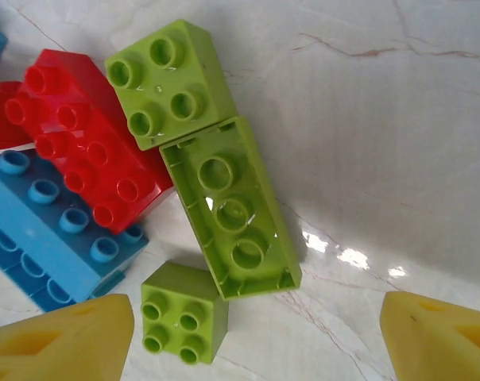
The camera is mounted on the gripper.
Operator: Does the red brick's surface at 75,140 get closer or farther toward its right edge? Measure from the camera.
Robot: Closer.
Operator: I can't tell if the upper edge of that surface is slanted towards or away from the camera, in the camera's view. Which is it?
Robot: Towards.
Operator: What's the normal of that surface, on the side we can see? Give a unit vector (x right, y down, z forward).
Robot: [-0.27, 0.28, -0.92]
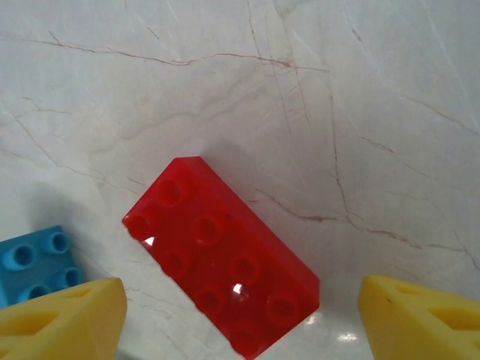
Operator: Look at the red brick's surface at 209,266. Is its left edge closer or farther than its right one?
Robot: Farther.
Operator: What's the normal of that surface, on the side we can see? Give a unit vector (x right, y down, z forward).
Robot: [-0.23, 0.08, -0.97]
